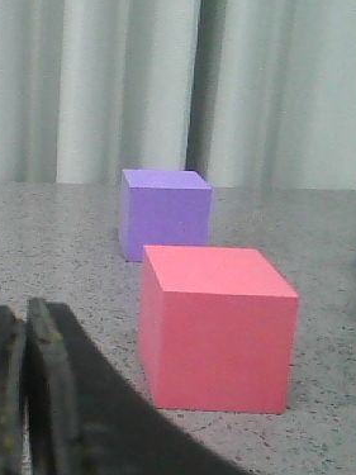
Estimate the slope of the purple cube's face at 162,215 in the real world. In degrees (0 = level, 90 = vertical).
89 degrees
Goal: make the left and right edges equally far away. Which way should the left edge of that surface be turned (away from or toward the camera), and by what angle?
turn it 9 degrees away from the camera
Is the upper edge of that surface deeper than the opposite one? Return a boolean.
false
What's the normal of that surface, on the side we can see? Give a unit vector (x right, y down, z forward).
x=0.17, y=0.34, z=-0.92
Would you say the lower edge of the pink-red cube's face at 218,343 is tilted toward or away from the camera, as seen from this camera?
away from the camera
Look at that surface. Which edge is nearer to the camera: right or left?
the left edge
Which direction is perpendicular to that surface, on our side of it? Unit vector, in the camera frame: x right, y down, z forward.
x=0.15, y=0.34, z=-0.93
